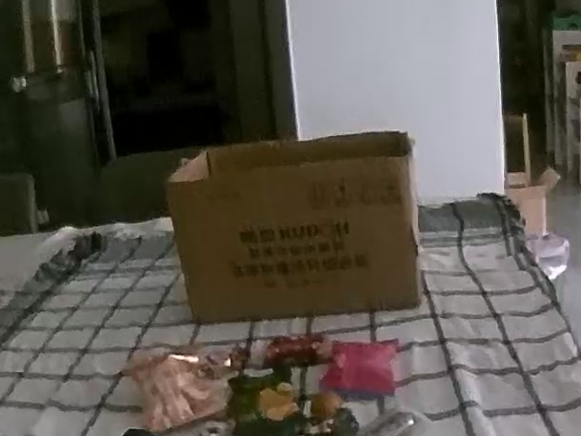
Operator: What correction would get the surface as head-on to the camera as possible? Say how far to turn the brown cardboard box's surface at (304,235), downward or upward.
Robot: turn it 21° up
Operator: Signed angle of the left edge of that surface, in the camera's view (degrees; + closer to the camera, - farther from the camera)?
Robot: -7
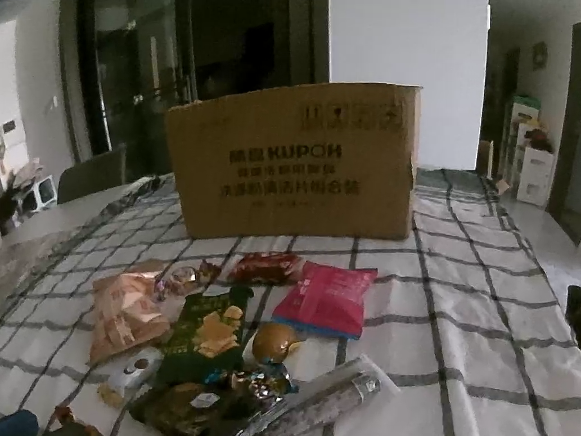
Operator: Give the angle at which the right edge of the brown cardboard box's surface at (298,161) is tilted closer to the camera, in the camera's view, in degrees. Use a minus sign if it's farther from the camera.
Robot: 15
